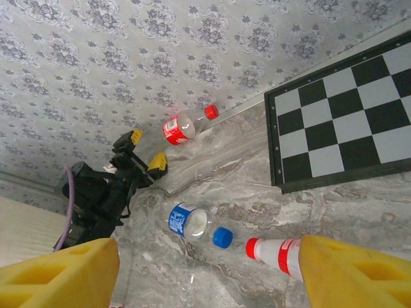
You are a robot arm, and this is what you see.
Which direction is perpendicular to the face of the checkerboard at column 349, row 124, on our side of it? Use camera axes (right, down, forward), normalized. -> [-0.61, -0.40, -0.68]
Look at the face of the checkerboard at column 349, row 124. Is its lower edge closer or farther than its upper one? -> Closer
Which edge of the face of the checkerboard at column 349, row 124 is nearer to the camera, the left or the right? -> The right edge
